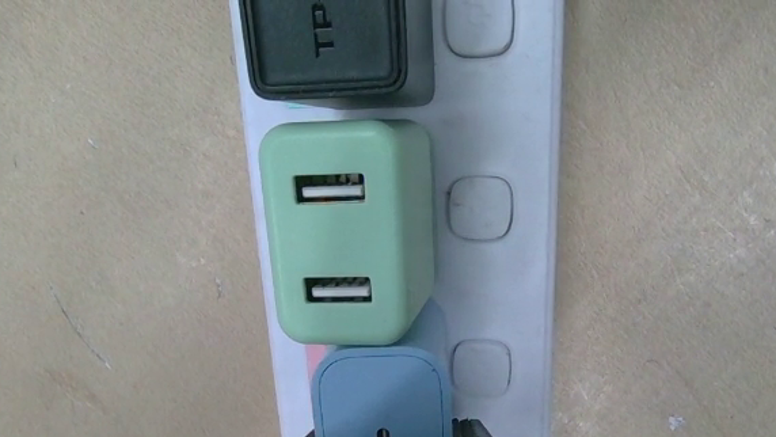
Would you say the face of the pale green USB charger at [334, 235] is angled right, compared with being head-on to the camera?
no
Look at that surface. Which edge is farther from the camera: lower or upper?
lower
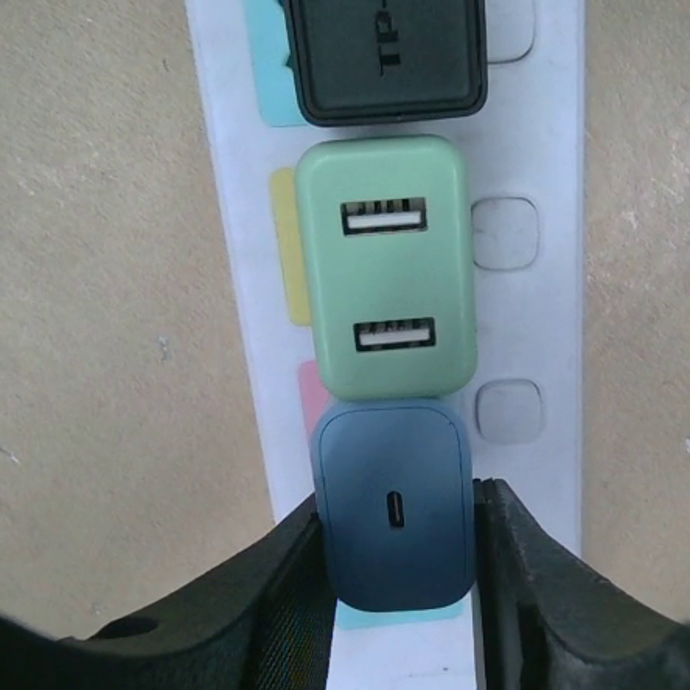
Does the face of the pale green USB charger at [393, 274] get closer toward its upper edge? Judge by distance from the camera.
yes
